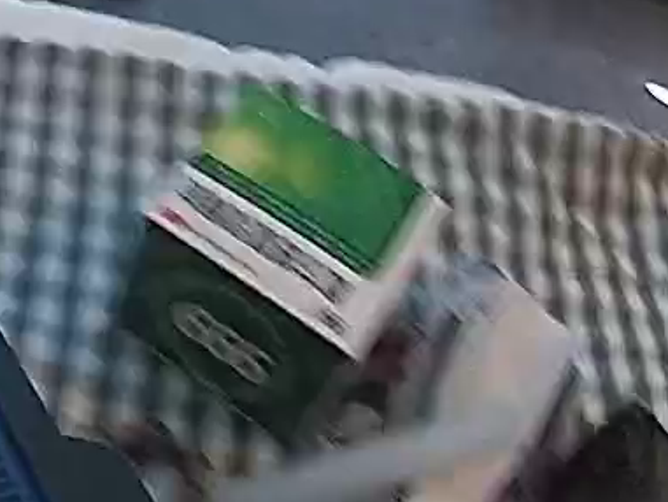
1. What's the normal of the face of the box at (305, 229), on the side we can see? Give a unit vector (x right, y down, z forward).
x=0.26, y=-0.53, z=-0.80
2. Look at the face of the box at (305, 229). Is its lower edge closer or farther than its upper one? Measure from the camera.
closer
